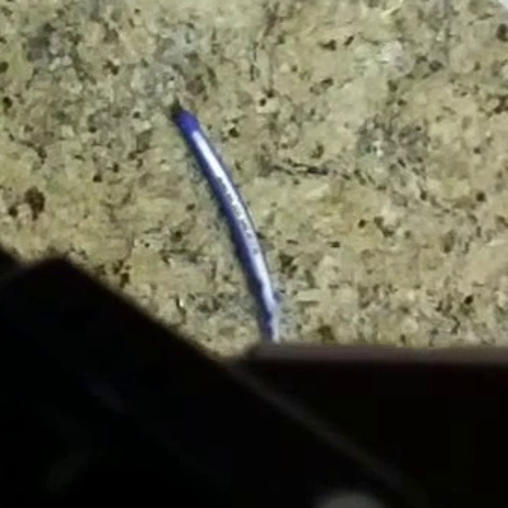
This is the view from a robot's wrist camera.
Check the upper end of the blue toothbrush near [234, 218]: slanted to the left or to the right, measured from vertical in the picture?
Left

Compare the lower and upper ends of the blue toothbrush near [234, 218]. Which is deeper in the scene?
Lower

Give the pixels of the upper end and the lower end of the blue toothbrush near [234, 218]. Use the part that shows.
[186, 104] and [284, 337]

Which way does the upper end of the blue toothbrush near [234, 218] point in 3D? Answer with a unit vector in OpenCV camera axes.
[-0.31, -0.74, -0.59]

